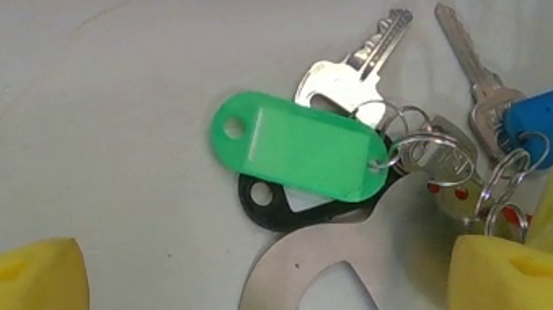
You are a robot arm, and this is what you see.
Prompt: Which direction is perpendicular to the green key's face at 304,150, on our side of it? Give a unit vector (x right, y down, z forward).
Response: [0.25, -0.13, -0.96]

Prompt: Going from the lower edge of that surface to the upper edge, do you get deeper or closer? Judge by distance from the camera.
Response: Deeper

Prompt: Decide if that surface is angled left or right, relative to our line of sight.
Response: Right

